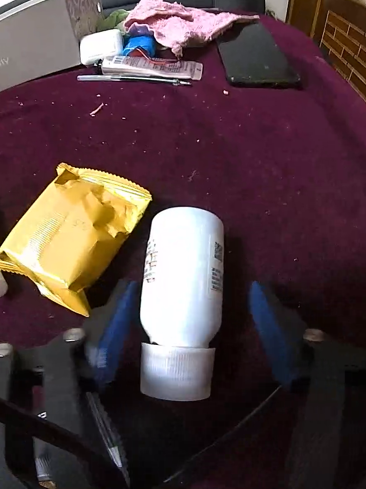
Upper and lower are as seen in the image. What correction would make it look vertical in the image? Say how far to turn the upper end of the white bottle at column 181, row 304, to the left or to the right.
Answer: turn it 5° left
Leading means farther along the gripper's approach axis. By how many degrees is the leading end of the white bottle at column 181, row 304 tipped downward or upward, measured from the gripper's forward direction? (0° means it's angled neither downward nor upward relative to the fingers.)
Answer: 52° up
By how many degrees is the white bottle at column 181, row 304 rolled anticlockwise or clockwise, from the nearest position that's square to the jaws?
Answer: 6° clockwise
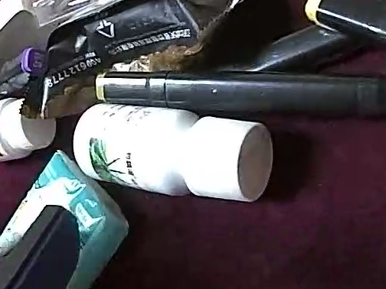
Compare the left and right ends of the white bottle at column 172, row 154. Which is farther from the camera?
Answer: left
